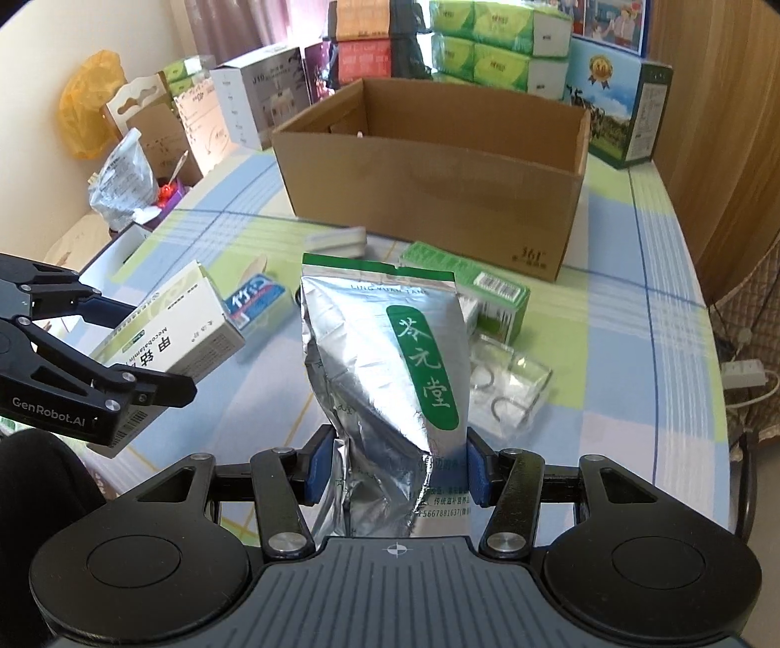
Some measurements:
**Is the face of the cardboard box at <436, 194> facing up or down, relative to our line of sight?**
Down

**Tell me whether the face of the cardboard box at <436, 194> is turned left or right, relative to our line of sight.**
Left

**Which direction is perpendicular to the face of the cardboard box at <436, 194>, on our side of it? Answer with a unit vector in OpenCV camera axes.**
(-0.43, 0.76, -0.49)

